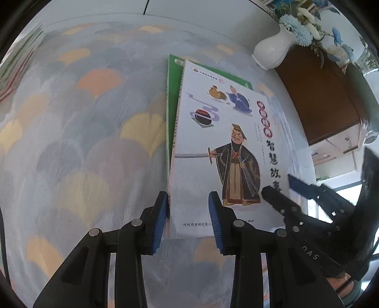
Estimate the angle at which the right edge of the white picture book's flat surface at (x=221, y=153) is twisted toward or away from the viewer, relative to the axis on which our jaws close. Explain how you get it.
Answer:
Normal (right, down, forward): [0.39, -0.32, -0.86]
Line between the fingertips: [1.00, 0.01, 0.03]
Result: 22 degrees away.
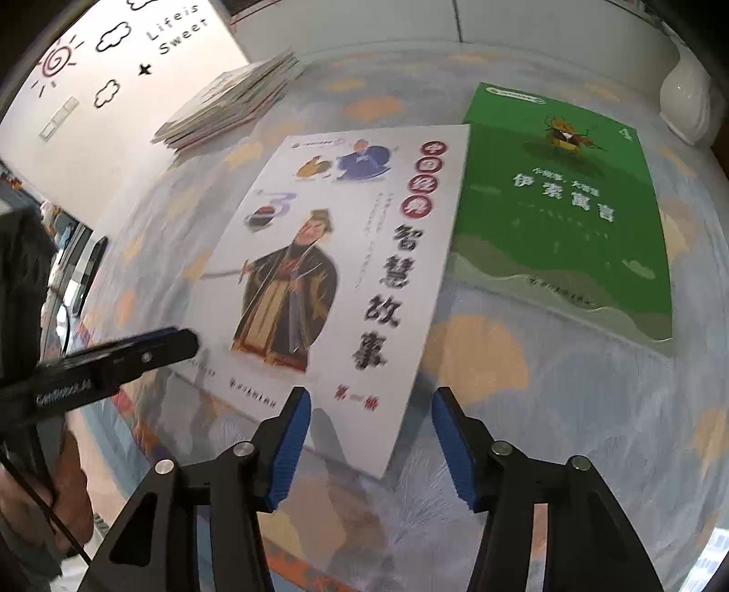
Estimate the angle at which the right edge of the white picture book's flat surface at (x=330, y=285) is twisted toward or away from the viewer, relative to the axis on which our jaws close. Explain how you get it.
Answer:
Normal (right, down, forward): [-0.28, -0.40, -0.87]
Line between the fingertips: [1.00, 0.00, -0.01]
Result: 16 degrees toward.
